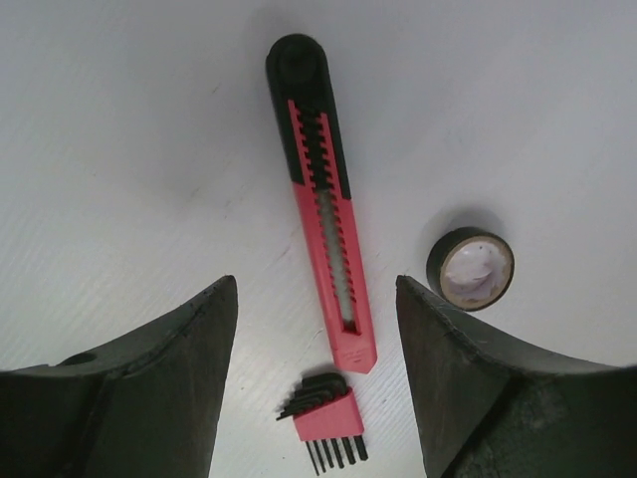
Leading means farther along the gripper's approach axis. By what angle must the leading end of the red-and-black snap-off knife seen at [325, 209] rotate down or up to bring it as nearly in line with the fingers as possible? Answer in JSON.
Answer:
{"turn": "down", "degrees": 60}
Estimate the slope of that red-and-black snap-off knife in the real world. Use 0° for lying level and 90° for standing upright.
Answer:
4 degrees.
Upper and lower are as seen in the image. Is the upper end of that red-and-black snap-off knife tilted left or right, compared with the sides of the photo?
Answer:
Left.
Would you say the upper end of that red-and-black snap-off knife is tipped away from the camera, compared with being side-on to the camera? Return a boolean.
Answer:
False
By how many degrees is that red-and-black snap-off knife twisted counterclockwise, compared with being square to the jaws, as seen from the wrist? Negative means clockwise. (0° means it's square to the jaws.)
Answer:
12
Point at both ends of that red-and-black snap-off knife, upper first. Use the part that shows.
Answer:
[291, 35] and [358, 374]
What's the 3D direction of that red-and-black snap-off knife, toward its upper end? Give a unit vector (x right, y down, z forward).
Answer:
(-0.19, -0.92, -0.33)
